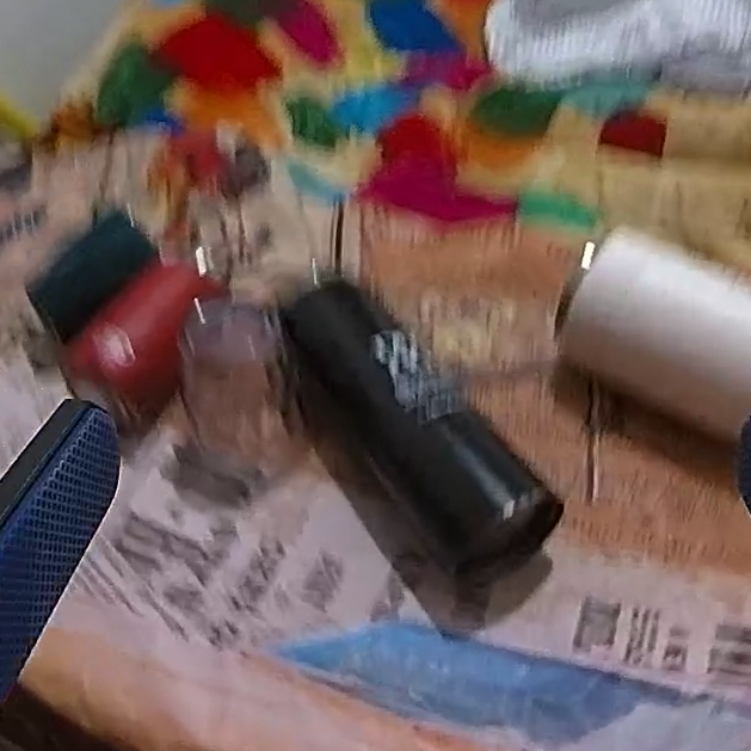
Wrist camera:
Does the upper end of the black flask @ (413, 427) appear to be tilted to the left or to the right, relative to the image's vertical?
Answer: To the left
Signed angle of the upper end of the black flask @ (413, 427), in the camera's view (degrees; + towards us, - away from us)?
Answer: -31
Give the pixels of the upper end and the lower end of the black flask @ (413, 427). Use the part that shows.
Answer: (311, 285) and (519, 564)
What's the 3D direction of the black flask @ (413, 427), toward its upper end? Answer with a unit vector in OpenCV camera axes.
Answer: (-0.48, -0.67, 0.56)
